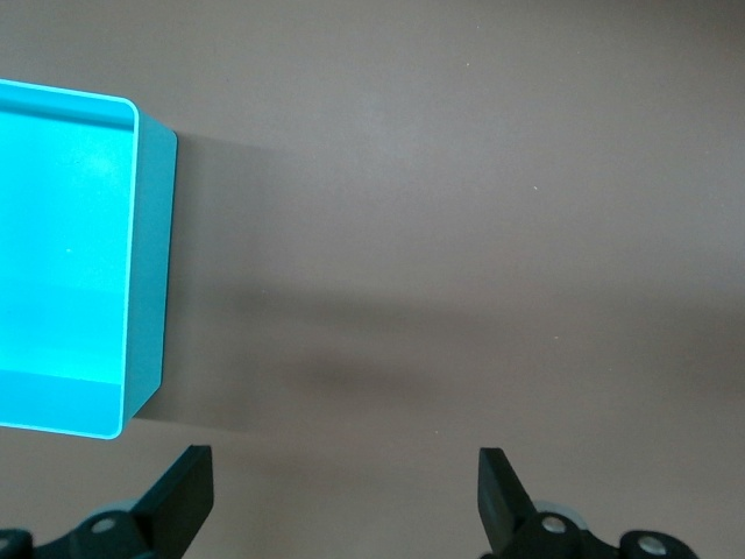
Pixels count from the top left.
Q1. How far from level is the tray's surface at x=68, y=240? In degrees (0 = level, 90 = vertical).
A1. 0 degrees

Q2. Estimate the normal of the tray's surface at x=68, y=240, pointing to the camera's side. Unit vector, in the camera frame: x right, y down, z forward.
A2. [0.00, 0.16, -0.99]

